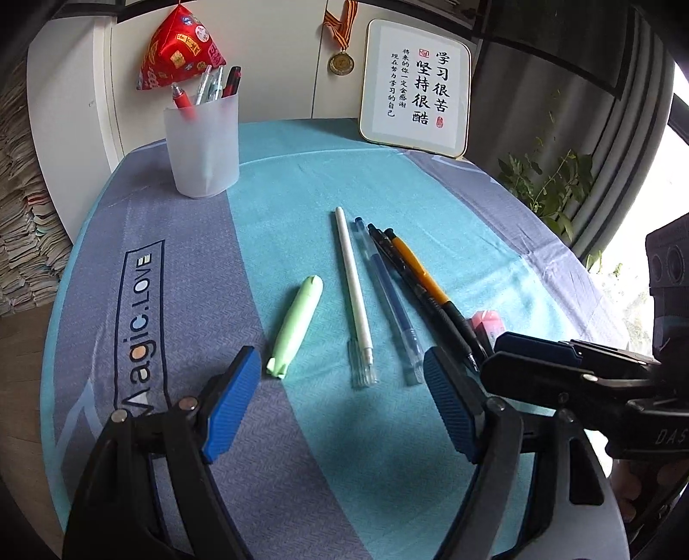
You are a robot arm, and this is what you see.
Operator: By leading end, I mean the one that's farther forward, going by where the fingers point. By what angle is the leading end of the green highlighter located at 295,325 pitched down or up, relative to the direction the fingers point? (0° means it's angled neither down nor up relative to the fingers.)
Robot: 32 degrees up
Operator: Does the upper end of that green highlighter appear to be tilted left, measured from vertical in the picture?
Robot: Nope
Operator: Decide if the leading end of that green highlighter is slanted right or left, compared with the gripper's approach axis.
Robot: Right
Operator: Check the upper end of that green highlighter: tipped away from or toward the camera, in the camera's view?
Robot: Away
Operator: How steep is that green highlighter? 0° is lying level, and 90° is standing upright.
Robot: 0 degrees
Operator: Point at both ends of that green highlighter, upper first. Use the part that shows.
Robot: 316,275 and 274,376
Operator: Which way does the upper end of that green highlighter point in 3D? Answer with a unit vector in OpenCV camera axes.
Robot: (0.24, -0.71, 0.66)
